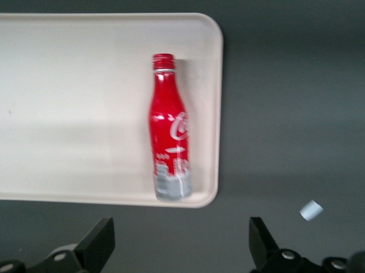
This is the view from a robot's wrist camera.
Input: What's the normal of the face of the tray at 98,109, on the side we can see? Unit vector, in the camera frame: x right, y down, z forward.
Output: (-0.10, 0.19, -0.98)
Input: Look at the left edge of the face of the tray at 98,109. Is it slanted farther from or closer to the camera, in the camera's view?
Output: Farther
